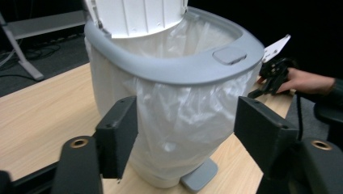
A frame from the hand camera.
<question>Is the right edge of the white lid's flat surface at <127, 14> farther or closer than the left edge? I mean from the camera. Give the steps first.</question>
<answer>Normal (right, down, forward): [0.63, 0.43, -0.65]
Result: farther</answer>
